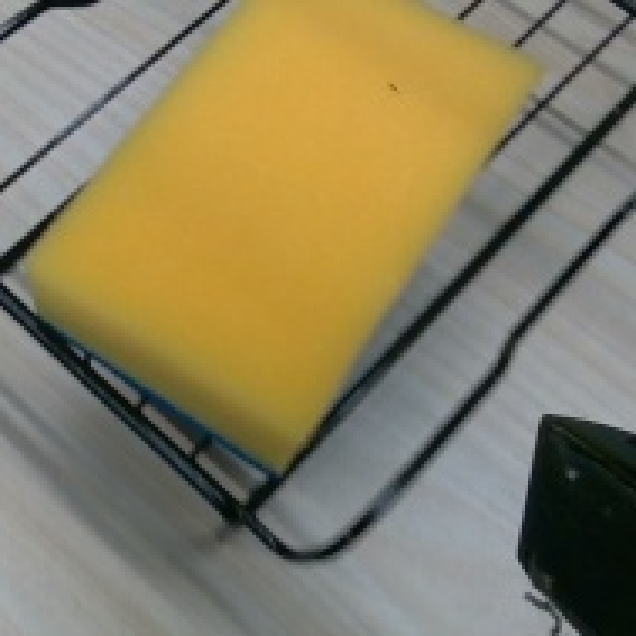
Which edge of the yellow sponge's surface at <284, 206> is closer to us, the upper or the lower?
lower
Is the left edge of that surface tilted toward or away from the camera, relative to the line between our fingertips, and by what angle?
away by 1°
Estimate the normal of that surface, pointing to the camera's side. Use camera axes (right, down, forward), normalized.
(0.19, -0.40, -0.90)
